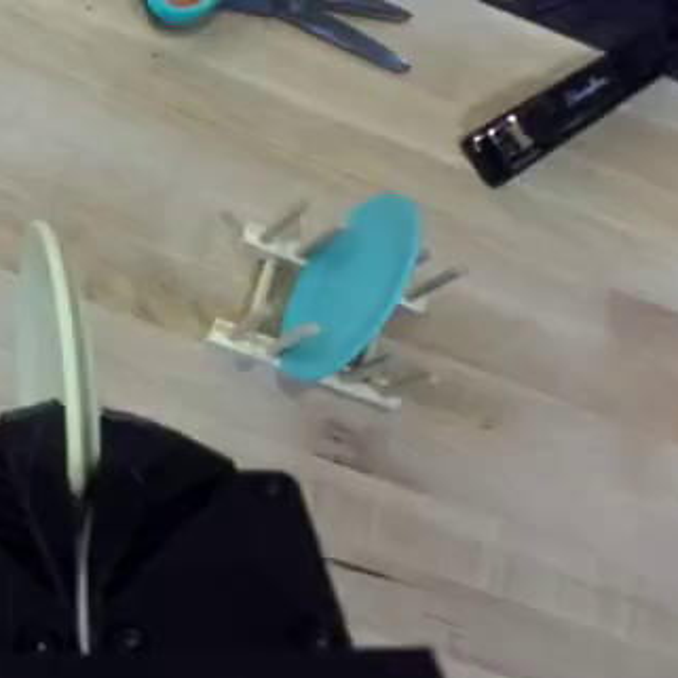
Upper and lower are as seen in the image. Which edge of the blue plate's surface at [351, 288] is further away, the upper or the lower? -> The upper edge.
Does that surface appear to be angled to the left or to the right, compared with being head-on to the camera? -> Left.
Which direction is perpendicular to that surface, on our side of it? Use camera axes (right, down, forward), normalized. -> (-0.77, -0.43, -0.47)
